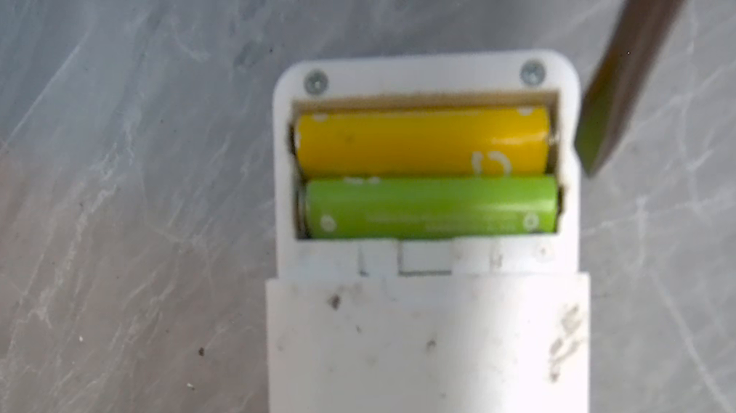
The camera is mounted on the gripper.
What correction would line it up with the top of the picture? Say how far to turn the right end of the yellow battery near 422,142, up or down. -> 0°
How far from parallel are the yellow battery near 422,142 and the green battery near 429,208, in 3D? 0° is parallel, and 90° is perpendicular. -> 2°
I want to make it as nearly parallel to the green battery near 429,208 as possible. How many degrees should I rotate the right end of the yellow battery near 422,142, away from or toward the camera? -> turn it 1° away from the camera
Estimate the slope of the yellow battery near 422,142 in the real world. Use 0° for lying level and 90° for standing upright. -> 20°
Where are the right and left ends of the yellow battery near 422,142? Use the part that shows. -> 550,142 and 294,143
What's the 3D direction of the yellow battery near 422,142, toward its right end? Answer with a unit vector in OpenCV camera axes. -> x=0.98, y=-0.02, z=-0.20
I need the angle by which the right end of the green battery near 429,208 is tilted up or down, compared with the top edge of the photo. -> 1° up
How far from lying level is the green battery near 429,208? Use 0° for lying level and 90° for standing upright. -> 20°
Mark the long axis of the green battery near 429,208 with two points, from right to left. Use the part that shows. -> 557,205 and 301,211
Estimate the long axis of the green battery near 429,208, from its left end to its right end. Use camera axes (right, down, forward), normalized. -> x=0.98, y=-0.04, z=-0.19
